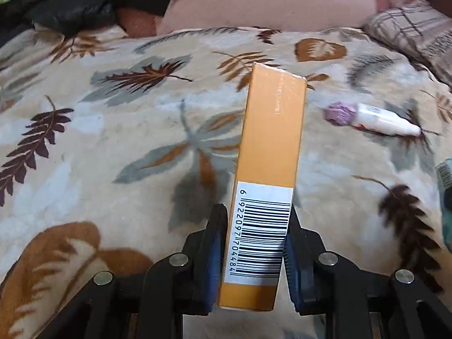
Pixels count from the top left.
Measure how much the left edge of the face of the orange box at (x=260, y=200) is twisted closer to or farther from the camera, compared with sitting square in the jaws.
7 deg closer to the camera
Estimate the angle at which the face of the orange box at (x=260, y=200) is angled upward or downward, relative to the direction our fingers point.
19 deg upward
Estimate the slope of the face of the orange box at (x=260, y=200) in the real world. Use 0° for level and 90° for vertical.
44 deg
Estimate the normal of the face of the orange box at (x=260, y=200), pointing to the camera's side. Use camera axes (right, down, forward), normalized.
(0.02, 0.04, -1.00)
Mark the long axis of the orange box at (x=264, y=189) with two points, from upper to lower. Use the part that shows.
(x=280, y=66) and (x=245, y=310)
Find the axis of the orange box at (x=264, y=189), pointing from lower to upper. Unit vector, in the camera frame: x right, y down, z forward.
(0.14, -0.99, -0.03)
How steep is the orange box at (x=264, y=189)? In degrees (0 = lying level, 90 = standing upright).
43 deg
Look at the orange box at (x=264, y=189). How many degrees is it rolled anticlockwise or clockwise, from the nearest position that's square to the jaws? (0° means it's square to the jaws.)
8 deg clockwise
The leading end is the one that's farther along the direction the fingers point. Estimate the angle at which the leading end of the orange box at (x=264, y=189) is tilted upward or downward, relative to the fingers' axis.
70 deg upward
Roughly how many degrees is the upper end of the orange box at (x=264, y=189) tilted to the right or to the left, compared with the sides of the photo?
8 deg to the right
